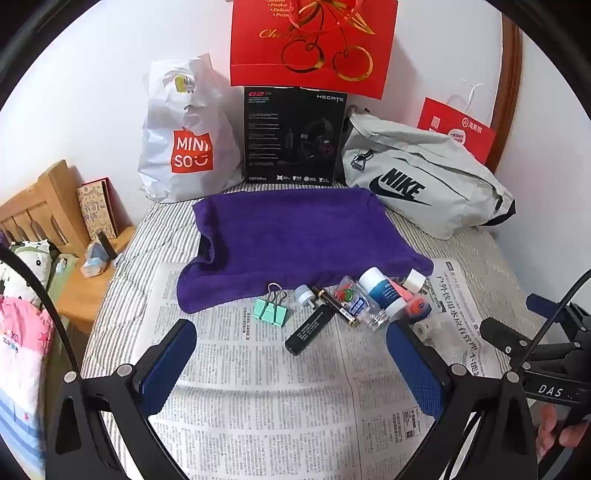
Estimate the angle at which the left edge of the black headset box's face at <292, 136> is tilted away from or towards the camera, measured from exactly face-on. towards by 3 deg
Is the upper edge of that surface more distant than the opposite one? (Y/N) N
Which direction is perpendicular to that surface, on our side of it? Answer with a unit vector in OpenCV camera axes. [0.06, 0.69, -0.72]
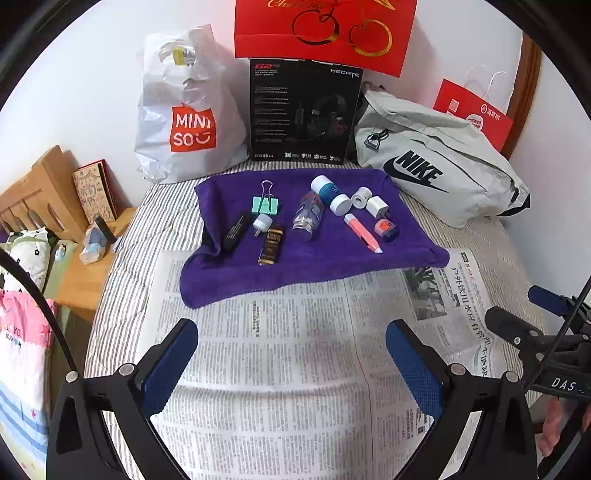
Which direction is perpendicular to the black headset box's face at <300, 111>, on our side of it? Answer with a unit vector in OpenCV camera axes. [0.05, 0.77, -0.63]
